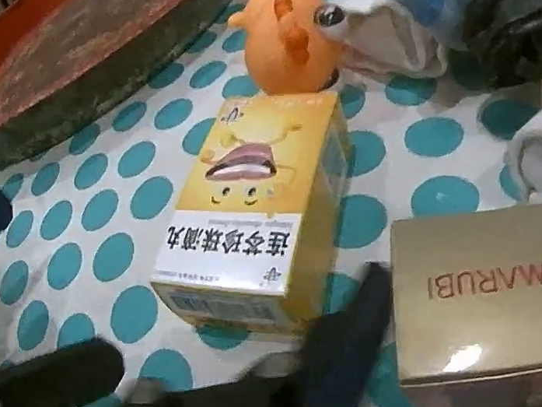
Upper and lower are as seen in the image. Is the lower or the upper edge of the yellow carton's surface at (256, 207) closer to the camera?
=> The lower edge.
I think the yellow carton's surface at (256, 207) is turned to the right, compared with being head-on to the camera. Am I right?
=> Nope.
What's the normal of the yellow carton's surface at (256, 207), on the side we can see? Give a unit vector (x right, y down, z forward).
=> (-0.33, -0.61, -0.72)
